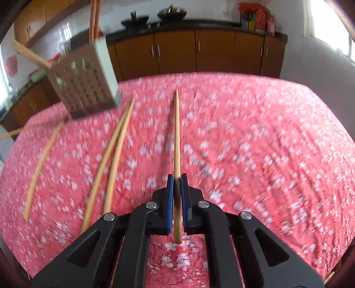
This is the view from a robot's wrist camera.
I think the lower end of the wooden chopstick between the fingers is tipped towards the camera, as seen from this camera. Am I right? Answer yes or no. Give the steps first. Ends: lower (177, 243); upper (177, 89)
Axis, upper to lower (right, down, forward): x=0.01, y=0.73, z=-0.68
Result: yes
